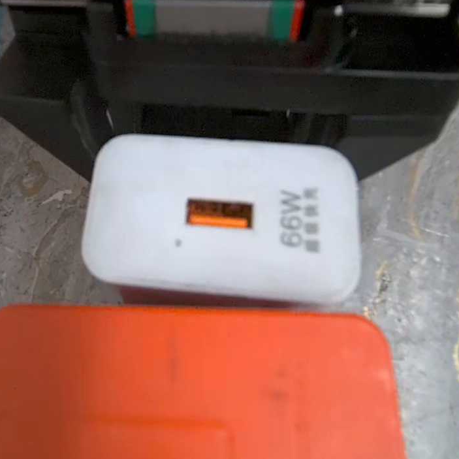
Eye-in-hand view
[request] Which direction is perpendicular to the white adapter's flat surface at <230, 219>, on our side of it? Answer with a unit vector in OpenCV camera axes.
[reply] [0.05, -0.25, -0.97]
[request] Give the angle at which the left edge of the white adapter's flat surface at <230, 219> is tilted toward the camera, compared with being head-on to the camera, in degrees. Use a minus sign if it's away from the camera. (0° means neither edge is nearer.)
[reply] 3
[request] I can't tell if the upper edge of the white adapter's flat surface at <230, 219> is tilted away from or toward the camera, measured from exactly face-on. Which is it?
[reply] Away from the camera.
